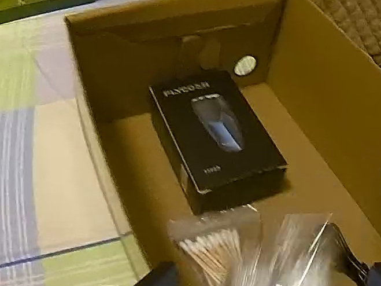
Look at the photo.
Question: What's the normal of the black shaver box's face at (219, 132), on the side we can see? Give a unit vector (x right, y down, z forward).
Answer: [0.05, -0.65, -0.76]

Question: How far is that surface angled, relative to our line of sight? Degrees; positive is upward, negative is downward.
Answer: 42

